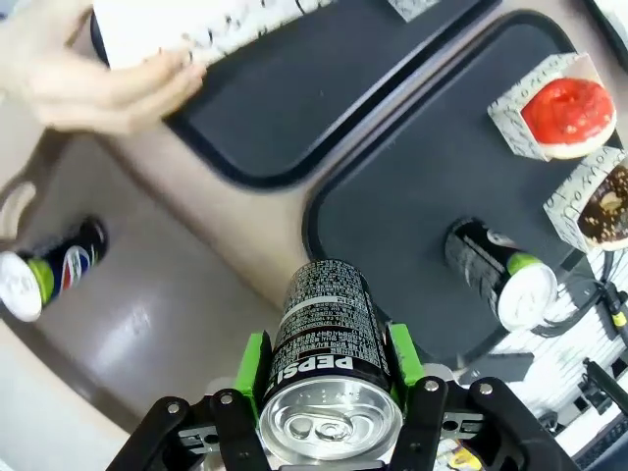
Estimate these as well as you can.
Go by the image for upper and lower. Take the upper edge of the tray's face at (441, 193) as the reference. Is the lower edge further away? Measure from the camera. Yep
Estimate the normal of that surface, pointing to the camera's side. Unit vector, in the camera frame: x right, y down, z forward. x=0.04, y=0.31, z=-0.95
